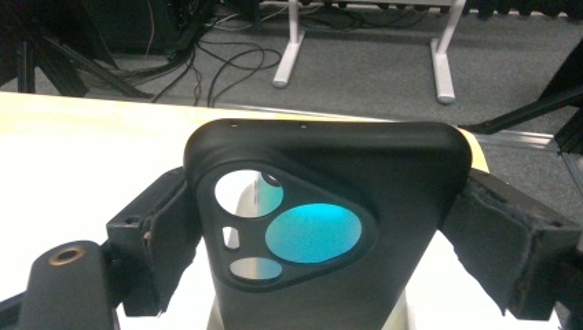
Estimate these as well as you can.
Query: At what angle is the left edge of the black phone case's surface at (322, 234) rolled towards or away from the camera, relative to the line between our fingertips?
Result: 2 degrees towards the camera.
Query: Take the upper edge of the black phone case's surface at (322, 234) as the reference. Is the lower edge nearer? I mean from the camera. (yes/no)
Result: No.
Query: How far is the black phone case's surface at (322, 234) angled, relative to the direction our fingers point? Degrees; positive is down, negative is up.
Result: 14
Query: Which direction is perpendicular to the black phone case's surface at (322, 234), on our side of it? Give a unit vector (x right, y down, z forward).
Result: [0.04, 0.53, -0.85]
